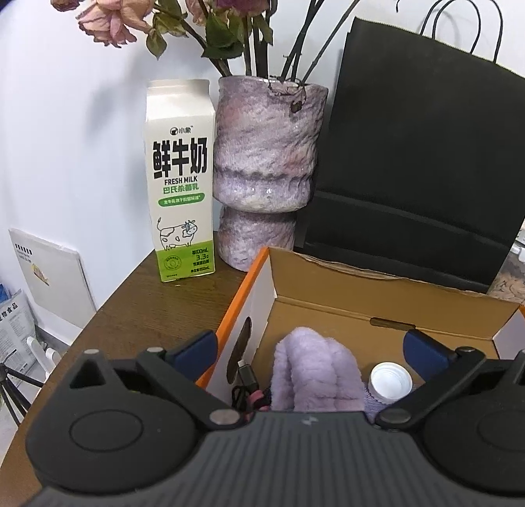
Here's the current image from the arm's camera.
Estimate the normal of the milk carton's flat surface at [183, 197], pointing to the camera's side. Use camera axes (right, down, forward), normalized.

[0.39, 0.52, -0.76]

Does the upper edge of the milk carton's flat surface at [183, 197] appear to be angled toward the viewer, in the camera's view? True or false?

true

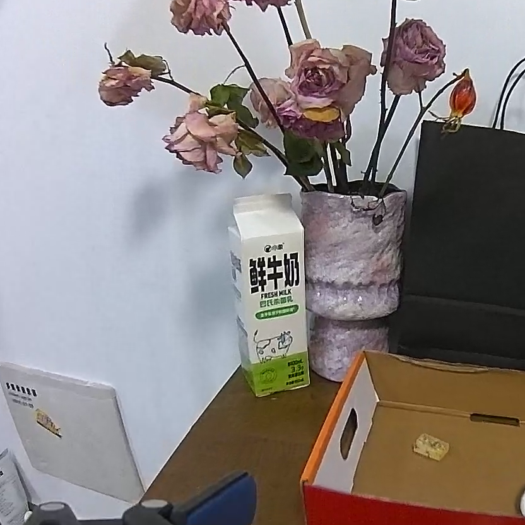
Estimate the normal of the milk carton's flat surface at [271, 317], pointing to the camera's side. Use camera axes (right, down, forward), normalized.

[0.25, 0.25, -0.93]

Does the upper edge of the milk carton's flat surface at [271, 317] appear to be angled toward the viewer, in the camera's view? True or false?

true

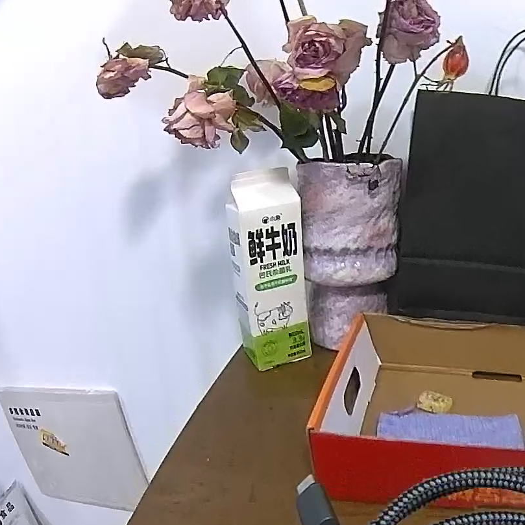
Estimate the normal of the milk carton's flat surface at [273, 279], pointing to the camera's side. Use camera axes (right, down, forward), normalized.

[0.27, 0.23, -0.93]

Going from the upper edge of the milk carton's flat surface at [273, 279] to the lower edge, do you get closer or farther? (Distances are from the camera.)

farther

